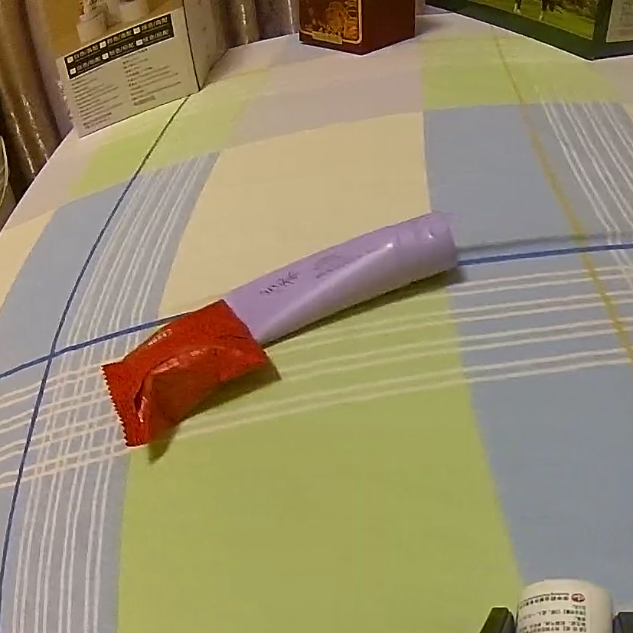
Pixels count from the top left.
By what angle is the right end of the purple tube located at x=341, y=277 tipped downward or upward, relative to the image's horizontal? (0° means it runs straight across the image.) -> 21 degrees upward
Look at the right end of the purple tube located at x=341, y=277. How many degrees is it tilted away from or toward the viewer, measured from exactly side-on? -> 4 degrees toward the viewer
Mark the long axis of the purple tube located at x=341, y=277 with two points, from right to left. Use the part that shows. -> x=453, y=238 and x=233, y=324
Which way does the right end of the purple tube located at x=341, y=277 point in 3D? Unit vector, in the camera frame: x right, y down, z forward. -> [0.93, -0.35, -0.13]
